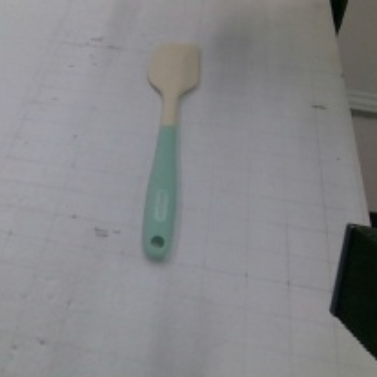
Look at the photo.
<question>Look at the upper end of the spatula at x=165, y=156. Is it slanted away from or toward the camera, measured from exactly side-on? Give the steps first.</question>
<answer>Ends: upper x=177, y=43; lower x=154, y=259
Axis, lower to upper (right, down, forward): x=0.04, y=-0.78, z=0.63
Result: Away.</answer>
